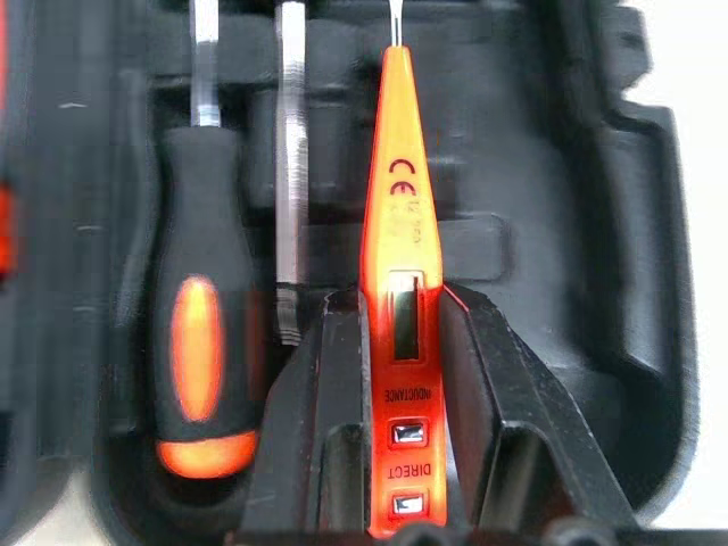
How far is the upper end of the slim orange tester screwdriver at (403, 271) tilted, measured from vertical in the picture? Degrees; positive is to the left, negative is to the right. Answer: 2
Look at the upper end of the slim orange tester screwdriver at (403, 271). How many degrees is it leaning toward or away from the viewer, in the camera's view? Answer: 11° away
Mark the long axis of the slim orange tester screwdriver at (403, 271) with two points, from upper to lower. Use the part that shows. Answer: (392, 2) and (412, 538)
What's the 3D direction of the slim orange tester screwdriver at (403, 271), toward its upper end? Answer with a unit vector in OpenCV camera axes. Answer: [-0.02, -0.99, 0.14]
